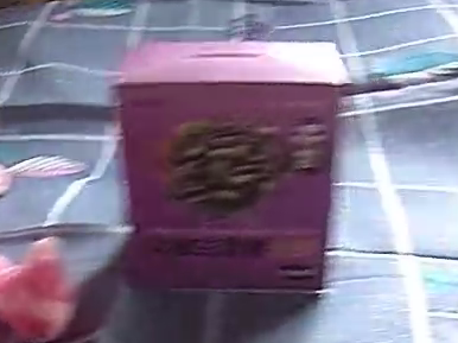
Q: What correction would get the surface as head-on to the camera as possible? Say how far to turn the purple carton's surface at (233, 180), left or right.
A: 0°
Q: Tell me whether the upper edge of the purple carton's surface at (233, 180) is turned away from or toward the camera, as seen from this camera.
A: toward
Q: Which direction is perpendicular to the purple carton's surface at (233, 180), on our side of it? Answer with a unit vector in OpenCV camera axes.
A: x=0.00, y=0.46, z=-0.89
